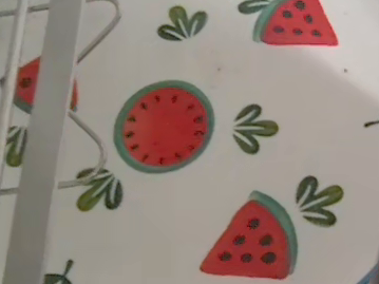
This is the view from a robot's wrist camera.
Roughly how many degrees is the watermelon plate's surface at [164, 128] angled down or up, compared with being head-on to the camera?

34 deg up

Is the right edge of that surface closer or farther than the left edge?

Closer

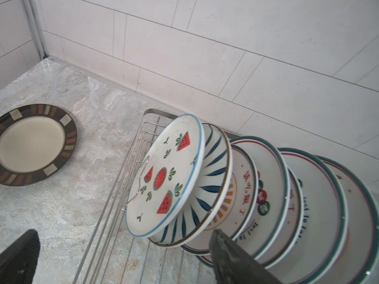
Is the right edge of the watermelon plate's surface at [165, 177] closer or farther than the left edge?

Closer

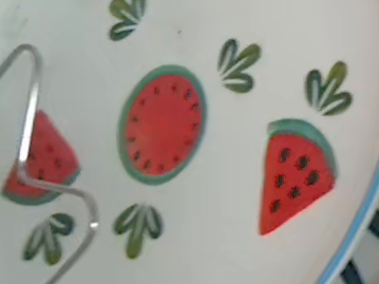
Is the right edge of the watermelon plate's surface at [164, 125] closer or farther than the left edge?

Closer

